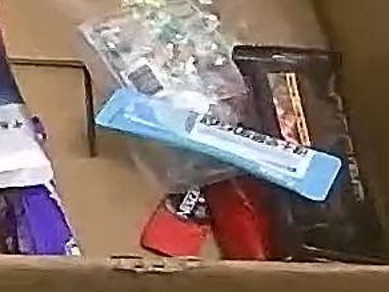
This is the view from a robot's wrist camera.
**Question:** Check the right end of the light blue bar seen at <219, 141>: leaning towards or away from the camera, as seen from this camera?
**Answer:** towards the camera

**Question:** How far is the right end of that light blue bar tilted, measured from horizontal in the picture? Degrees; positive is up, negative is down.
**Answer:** -19

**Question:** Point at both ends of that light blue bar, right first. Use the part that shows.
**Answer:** <337, 182> and <101, 101>

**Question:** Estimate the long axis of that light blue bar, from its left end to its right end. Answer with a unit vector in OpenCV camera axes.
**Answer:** x=0.89, y=0.30, z=-0.34

